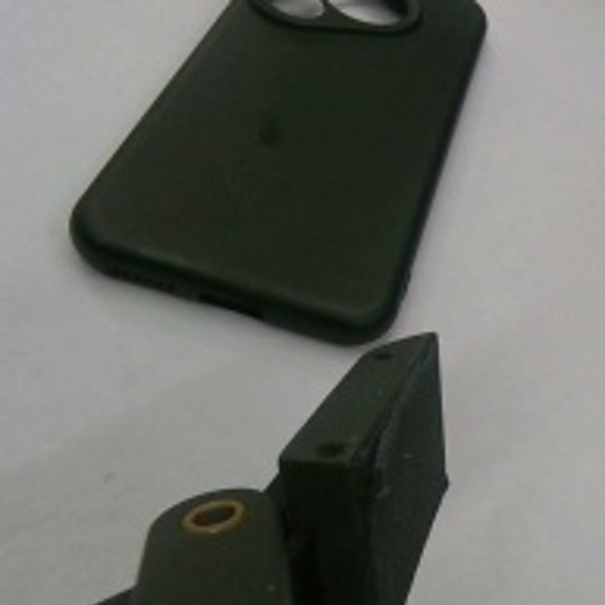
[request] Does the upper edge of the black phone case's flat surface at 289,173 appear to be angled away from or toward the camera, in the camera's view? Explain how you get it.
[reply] Normal (right, down, forward): [0.07, -0.56, -0.82]
Result: Away from the camera
